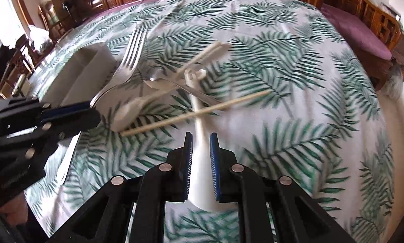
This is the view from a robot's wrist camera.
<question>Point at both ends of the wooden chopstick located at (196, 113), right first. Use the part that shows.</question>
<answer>(272, 89) and (120, 135)</answer>
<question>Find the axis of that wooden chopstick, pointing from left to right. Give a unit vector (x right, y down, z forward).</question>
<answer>x=0.96, y=-0.29, z=0.01</answer>
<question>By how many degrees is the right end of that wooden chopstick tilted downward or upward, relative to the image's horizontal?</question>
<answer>17 degrees up.</answer>
